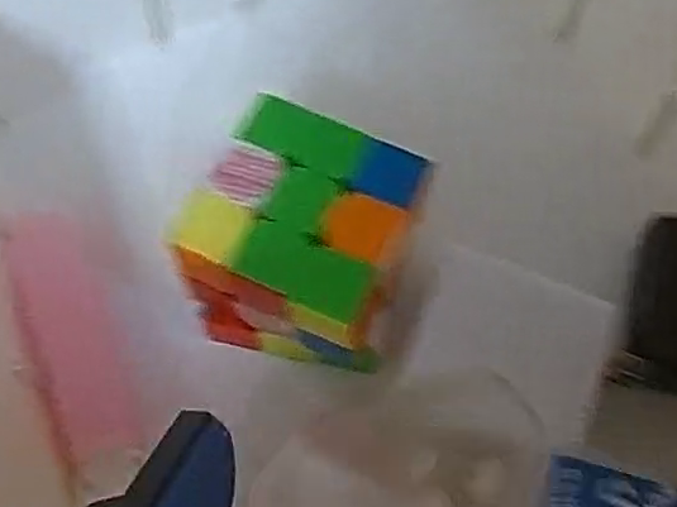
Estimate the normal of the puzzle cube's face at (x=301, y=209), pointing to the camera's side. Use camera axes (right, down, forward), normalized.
[0.02, -0.41, -0.91]
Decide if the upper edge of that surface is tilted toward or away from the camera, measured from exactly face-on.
away
